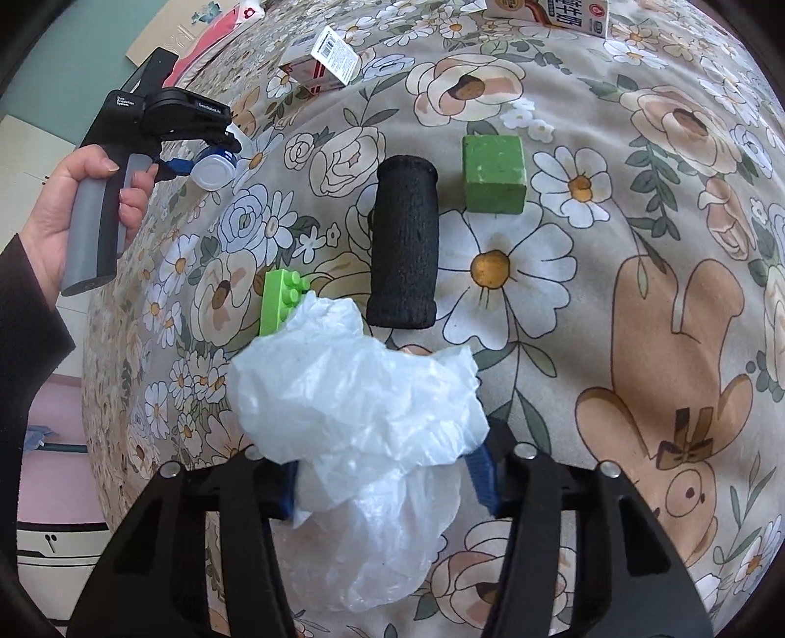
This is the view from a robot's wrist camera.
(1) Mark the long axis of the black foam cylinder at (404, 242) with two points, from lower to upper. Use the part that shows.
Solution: (402, 329) and (404, 155)
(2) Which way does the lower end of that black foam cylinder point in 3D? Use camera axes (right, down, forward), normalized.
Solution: [-0.02, 1.00, -0.05]
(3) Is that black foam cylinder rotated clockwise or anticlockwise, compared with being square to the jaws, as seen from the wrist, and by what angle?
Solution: Clockwise by 1 degree
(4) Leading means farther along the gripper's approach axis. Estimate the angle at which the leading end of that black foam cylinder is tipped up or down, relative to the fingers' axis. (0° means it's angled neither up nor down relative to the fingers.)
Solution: Up by 73 degrees
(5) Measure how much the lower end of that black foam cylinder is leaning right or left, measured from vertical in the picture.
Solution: Left by 1 degree
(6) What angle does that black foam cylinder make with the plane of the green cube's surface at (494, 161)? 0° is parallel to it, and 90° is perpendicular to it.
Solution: 4 degrees
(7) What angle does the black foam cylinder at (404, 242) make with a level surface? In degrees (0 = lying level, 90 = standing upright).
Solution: 8 degrees
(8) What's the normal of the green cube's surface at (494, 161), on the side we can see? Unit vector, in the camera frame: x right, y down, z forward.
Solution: [-0.28, -0.13, -0.95]
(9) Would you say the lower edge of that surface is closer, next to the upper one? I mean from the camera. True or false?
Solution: True
